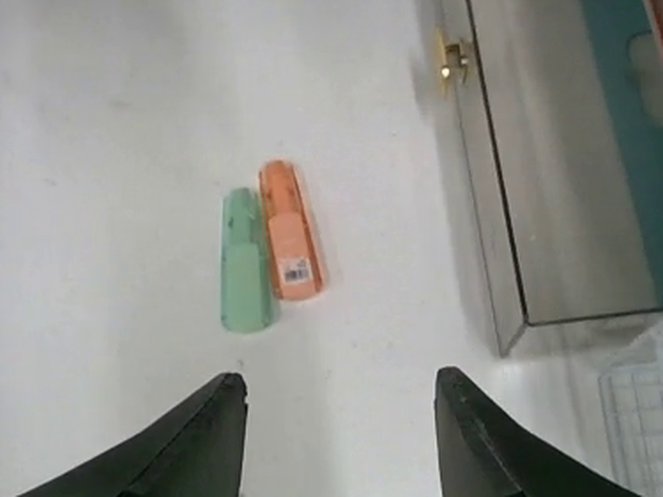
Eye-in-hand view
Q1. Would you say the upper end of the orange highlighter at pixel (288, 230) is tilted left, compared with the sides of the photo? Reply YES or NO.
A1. YES

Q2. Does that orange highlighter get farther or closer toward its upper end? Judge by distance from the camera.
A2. Farther

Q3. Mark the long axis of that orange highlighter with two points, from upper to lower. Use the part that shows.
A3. (274, 160) and (302, 300)

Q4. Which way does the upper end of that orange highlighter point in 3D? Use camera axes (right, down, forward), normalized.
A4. [-0.19, -0.88, 0.44]

